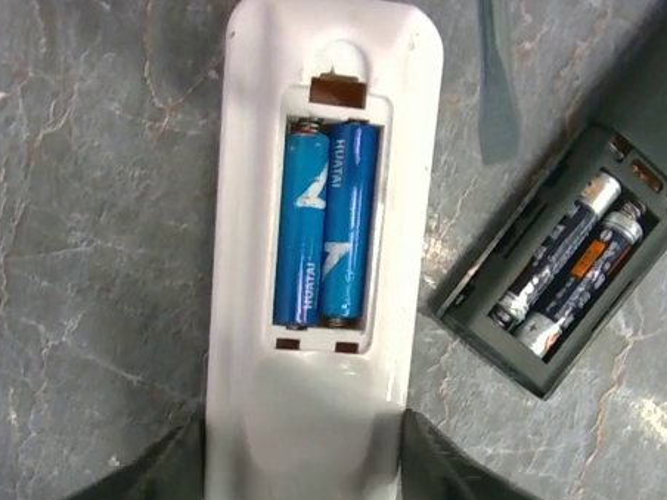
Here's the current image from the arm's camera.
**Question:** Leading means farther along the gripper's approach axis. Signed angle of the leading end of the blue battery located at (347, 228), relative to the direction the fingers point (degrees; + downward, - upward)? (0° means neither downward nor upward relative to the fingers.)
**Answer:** -52

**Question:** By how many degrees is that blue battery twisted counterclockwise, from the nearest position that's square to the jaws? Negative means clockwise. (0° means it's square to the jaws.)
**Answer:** -5

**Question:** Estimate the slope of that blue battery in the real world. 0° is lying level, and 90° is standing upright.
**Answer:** 2°

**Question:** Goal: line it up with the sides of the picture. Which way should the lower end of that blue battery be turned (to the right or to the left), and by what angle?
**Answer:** turn it right by 4°

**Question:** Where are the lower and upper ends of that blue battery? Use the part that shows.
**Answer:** (340, 327) and (354, 122)

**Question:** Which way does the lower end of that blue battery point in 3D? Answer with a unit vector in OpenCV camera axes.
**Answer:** (-0.06, 1.00, 0.02)

